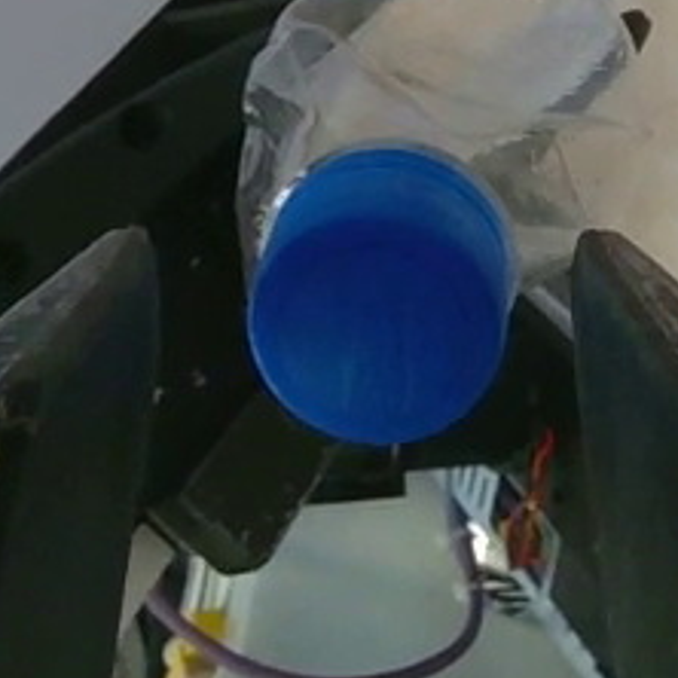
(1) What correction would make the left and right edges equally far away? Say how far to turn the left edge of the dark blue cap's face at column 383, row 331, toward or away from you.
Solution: turn it 4° toward me
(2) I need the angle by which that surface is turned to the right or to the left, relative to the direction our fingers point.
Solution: 4° left
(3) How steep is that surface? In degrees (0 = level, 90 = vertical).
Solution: 63°
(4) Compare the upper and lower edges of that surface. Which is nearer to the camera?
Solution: upper
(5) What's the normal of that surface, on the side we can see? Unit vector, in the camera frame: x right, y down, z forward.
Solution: x=-0.09, y=0.41, z=-0.91
